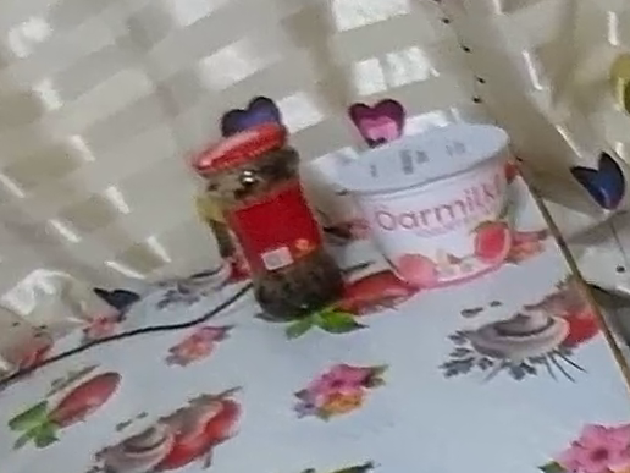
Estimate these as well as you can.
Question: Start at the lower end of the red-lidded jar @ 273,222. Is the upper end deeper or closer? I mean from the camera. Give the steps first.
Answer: Ends: upper 239,130; lower 308,314
Axis, lower to upper (right, down, forward): x=-0.31, y=-0.89, z=-0.34
Result: closer

